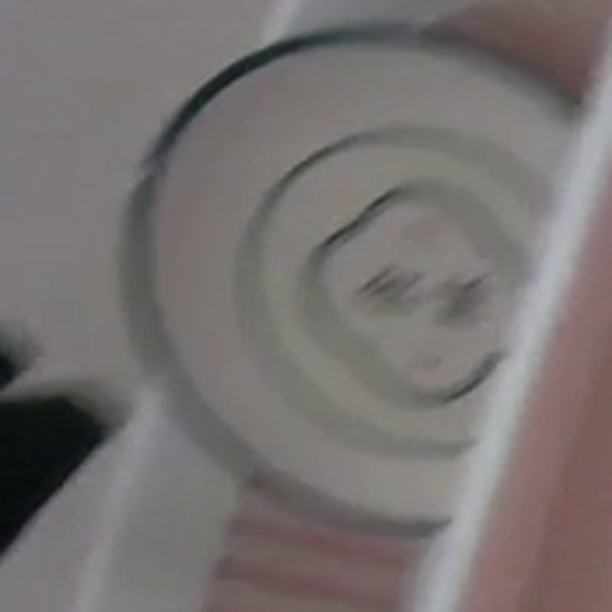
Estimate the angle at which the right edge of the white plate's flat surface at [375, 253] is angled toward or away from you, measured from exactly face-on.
away by 9 deg
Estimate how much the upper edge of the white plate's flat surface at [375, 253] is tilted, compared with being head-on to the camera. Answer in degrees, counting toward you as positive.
1
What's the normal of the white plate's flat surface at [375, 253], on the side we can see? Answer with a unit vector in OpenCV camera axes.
(0.11, 0.05, -0.99)
